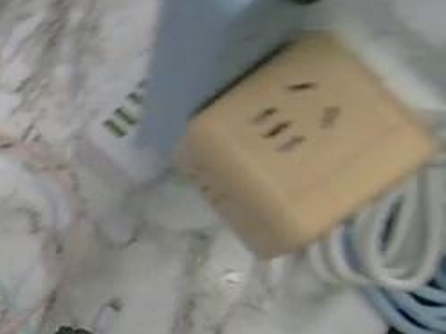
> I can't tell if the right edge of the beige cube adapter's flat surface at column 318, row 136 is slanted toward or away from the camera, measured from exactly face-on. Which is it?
away
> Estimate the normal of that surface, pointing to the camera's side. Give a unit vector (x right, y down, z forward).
(0.09, -0.18, -0.98)
